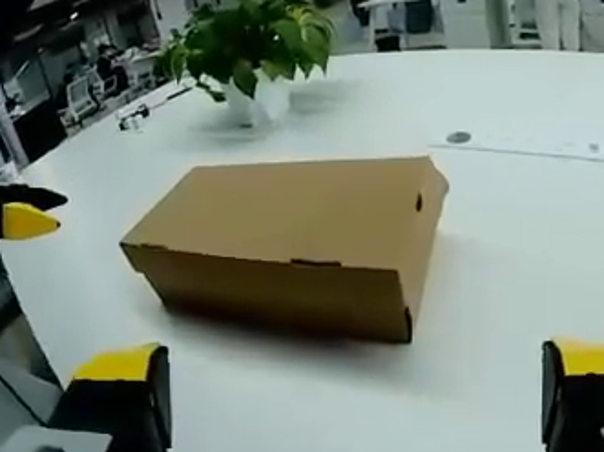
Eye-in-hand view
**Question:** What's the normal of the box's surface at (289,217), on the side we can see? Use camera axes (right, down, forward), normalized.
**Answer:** [-0.27, -0.78, -0.57]

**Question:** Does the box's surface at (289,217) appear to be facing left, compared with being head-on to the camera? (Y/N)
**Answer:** Y

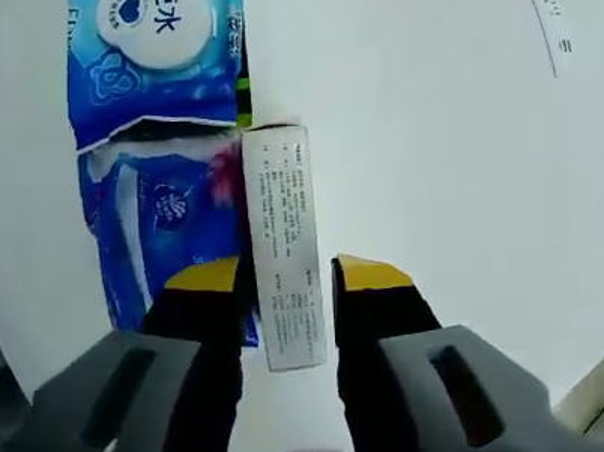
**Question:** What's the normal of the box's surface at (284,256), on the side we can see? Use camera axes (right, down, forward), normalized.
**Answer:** [0.16, 0.23, -0.96]

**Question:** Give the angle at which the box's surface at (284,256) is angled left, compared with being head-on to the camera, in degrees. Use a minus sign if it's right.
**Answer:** -7

